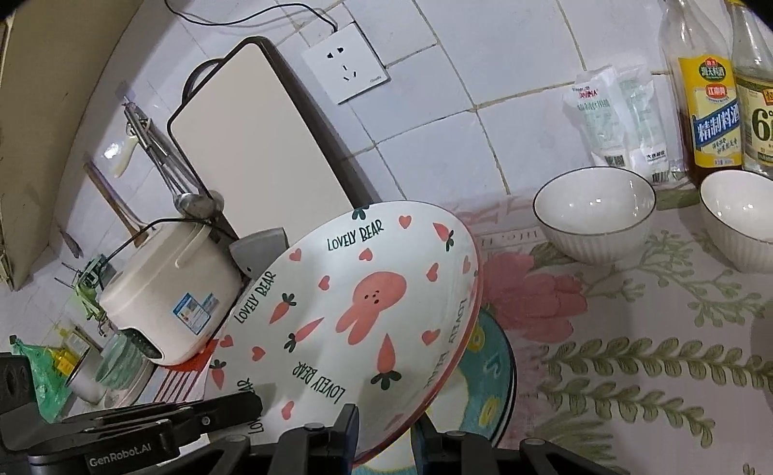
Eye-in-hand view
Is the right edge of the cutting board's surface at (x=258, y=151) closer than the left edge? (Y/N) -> Y
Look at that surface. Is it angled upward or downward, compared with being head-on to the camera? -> Downward
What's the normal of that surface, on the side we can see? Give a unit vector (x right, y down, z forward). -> x=-0.36, y=0.50, z=-0.79
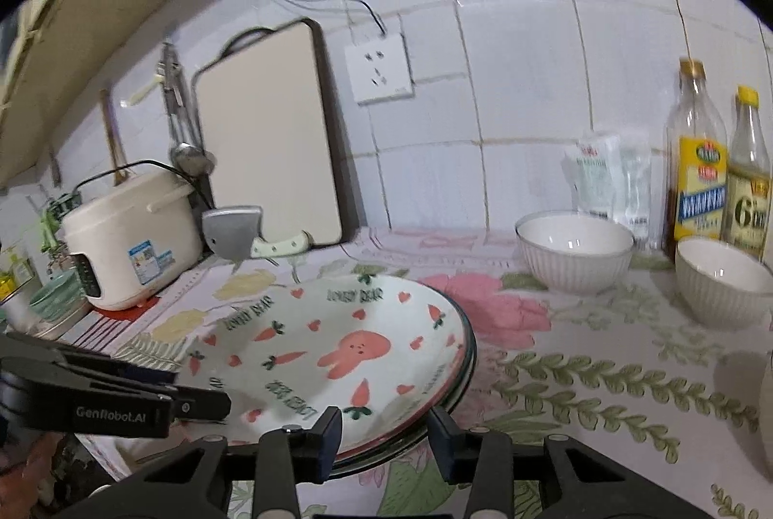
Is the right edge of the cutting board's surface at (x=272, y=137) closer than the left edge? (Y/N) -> Y
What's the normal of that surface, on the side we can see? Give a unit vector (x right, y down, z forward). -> x=-0.39, y=0.30, z=-0.87
